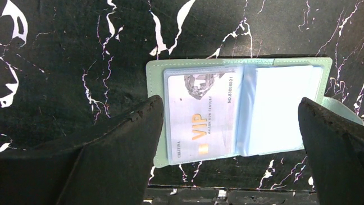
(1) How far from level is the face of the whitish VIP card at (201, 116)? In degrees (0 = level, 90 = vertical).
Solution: 2°.
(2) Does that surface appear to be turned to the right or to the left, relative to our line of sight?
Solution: To the right.
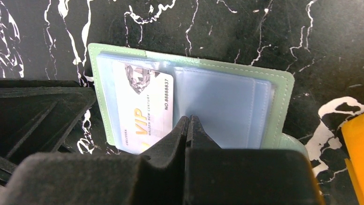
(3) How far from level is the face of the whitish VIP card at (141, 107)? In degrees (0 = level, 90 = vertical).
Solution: 2°.
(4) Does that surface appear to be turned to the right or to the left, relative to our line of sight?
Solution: To the left.
